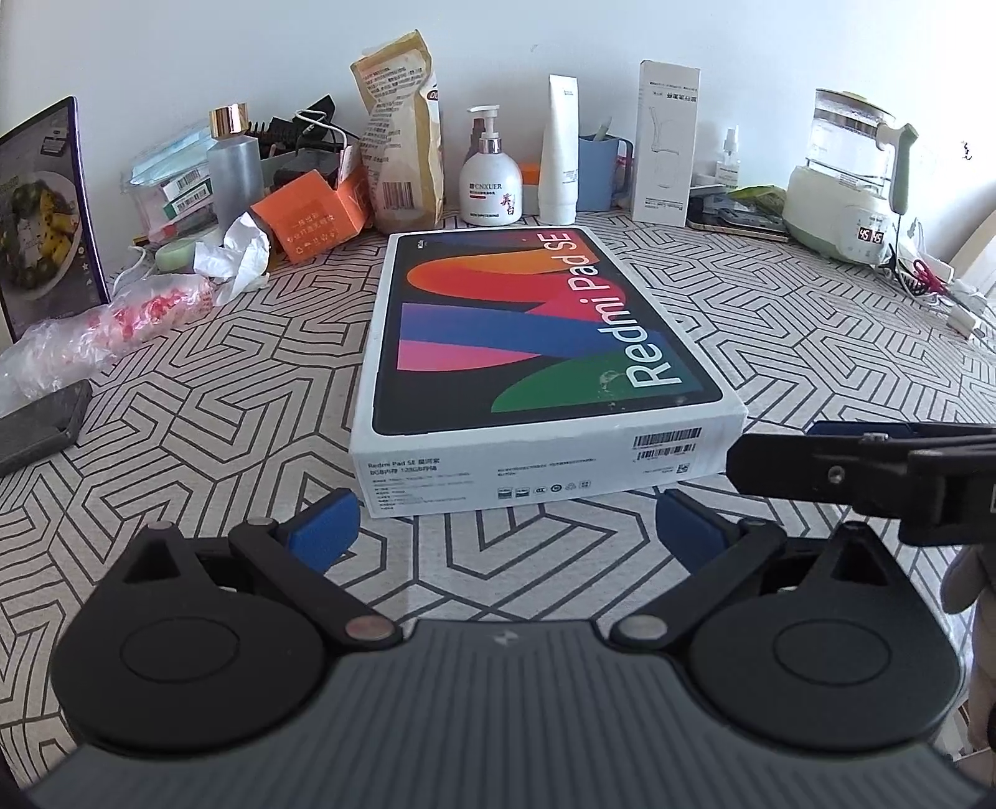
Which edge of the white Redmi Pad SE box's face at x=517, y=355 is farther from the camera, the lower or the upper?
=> The upper edge
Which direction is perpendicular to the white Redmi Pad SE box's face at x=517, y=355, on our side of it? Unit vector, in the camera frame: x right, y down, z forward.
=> x=0.00, y=-0.78, z=-0.63
